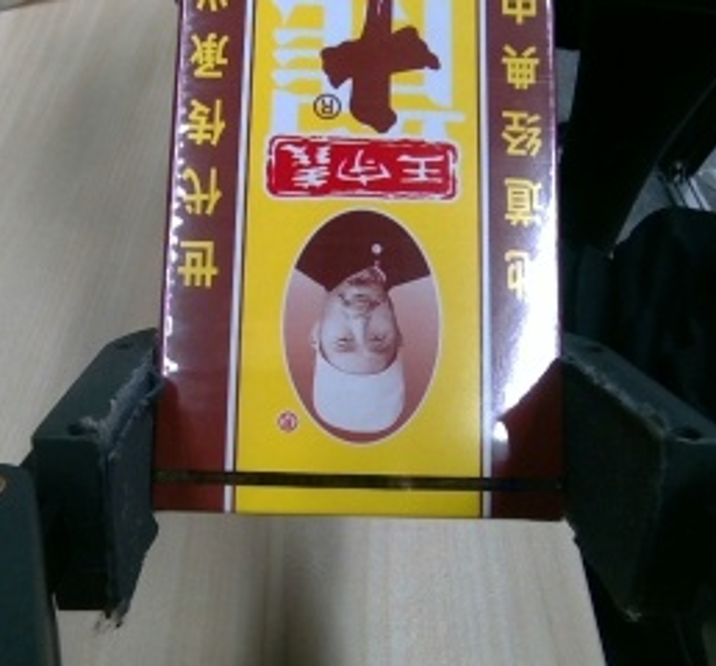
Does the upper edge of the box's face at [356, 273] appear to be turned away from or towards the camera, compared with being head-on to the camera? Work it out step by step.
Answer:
Normal (right, down, forward): x=0.07, y=-0.18, z=-0.98
Result: away
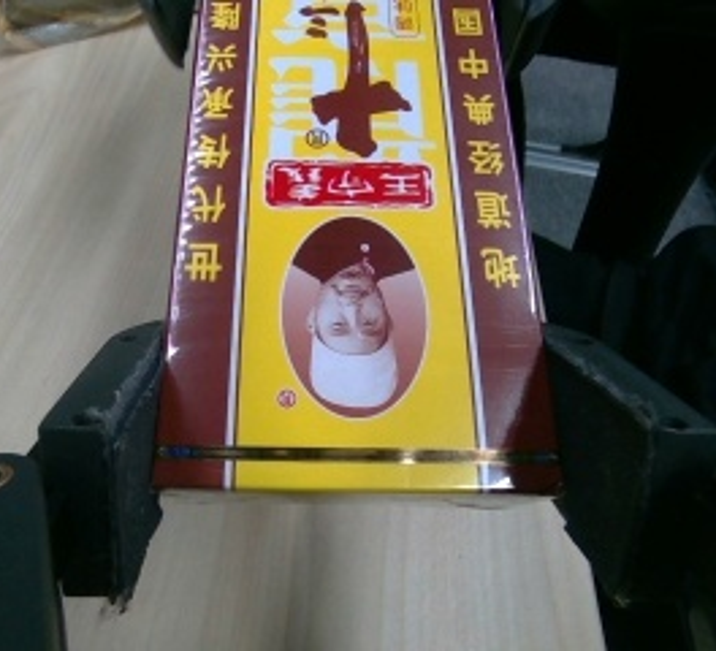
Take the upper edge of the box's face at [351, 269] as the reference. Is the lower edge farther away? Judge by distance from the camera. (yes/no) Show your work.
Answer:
Normal (right, down, forward): x=0.10, y=-0.35, z=-0.93
Result: no
